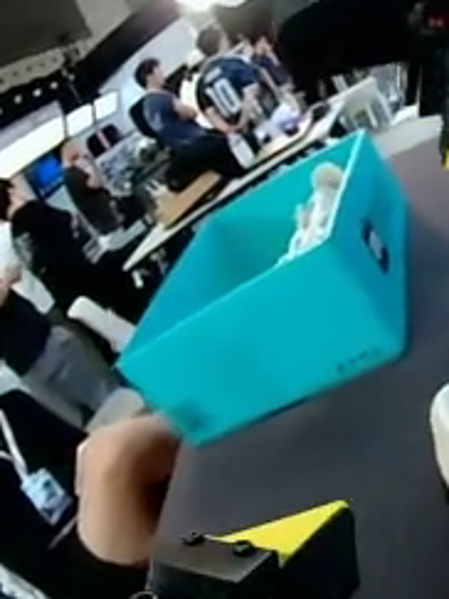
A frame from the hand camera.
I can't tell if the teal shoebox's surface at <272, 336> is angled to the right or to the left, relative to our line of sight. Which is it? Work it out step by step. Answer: Normal (right, down, forward): (-0.27, 0.57, -0.78)
Result: left
